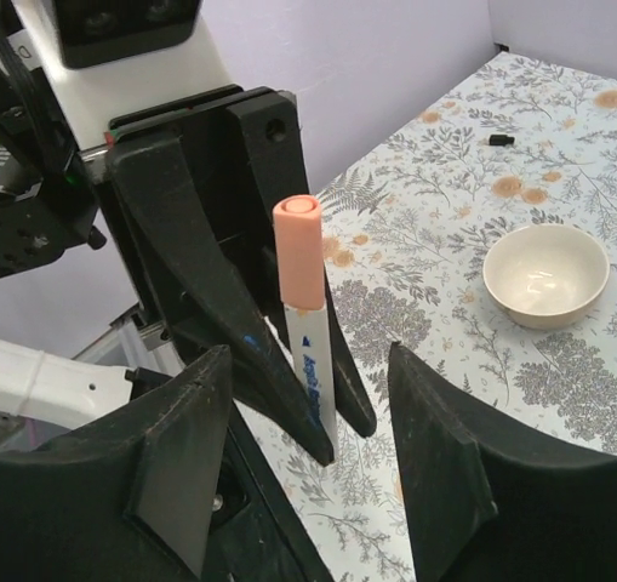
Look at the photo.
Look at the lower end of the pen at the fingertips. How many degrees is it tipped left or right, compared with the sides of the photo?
right by 9°

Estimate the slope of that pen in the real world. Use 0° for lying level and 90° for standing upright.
71°

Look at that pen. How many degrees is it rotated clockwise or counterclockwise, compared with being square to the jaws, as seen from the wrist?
counterclockwise by 6°

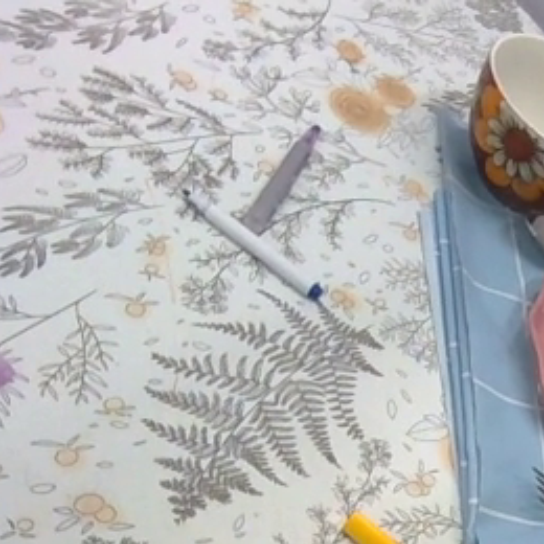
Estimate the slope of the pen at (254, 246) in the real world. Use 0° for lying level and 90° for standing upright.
1°

